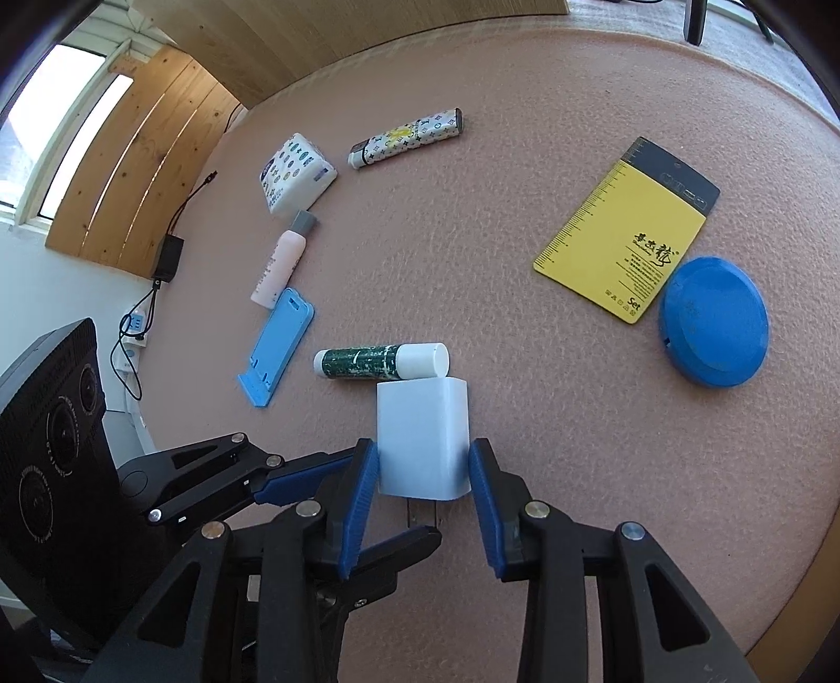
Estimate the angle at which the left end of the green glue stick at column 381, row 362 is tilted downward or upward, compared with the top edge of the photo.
down by 3 deg

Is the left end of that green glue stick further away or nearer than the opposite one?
further away

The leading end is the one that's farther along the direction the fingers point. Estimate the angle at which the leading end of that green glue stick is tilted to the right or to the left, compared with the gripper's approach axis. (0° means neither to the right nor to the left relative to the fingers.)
left by 63 deg

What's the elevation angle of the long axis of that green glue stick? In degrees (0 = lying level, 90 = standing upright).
0 deg

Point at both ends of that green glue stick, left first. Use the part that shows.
column 313, row 366 and column 449, row 359

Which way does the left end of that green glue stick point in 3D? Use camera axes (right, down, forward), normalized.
[-0.88, 0.08, 0.48]

